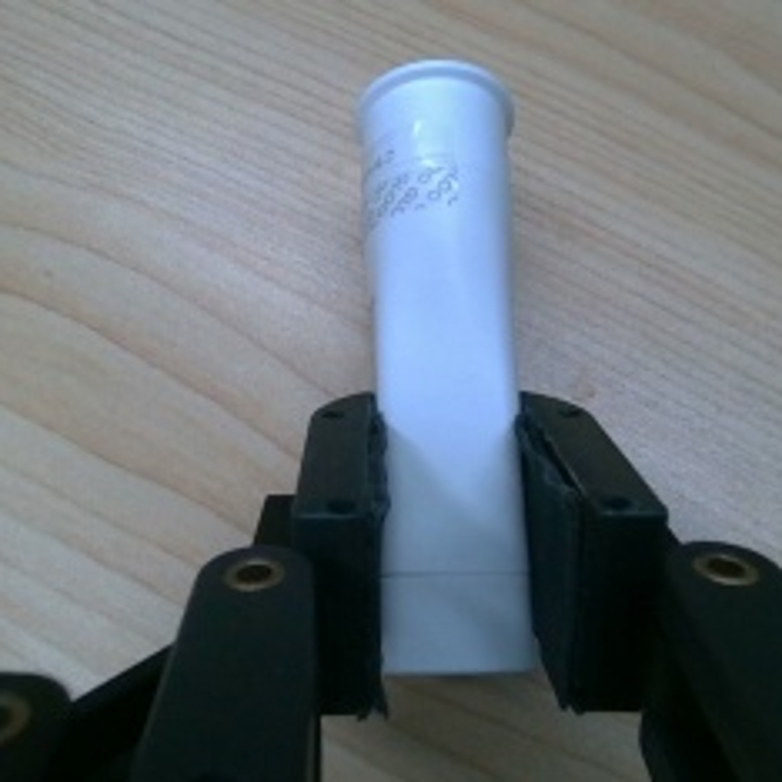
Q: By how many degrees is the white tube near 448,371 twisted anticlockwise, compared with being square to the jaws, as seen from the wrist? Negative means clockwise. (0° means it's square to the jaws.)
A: 1
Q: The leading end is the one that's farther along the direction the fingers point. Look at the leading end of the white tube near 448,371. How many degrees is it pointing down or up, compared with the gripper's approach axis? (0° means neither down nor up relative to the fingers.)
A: 59 degrees up
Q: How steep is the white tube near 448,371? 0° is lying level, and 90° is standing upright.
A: 7 degrees
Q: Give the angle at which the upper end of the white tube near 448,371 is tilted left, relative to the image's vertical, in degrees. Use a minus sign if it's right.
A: 2
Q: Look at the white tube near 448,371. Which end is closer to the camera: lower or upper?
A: lower
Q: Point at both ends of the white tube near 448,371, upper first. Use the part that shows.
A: 437,60 and 458,672
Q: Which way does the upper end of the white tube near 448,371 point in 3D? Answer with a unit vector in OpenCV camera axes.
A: [-0.02, -0.97, 0.24]
